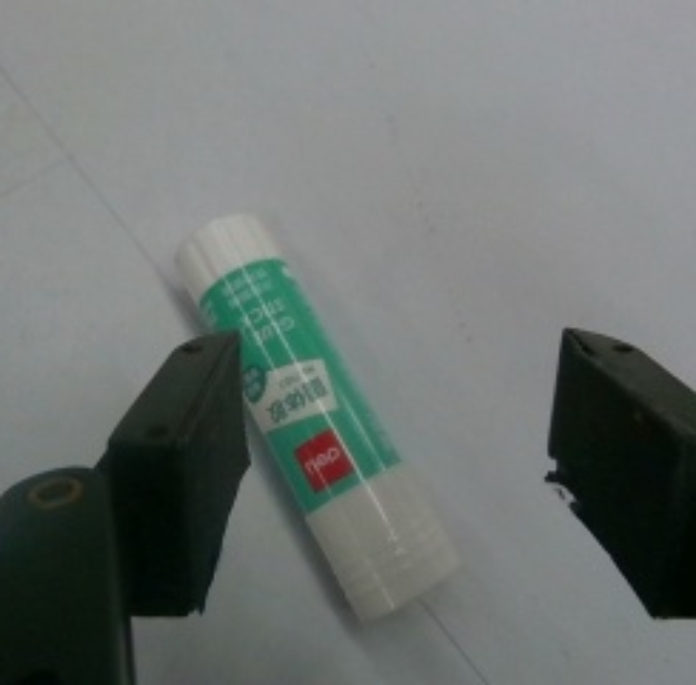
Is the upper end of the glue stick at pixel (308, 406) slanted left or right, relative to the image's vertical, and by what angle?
28° left
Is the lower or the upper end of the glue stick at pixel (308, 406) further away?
The upper end
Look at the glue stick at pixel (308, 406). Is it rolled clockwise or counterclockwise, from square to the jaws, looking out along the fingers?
Counterclockwise
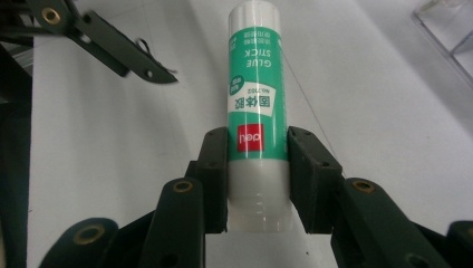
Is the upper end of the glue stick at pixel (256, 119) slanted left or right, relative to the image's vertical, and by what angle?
2° left
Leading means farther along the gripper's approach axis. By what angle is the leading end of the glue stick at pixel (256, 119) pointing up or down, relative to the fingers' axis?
62° up
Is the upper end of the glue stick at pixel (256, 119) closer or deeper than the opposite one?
Deeper
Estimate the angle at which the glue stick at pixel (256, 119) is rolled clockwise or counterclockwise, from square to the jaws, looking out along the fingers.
1° counterclockwise
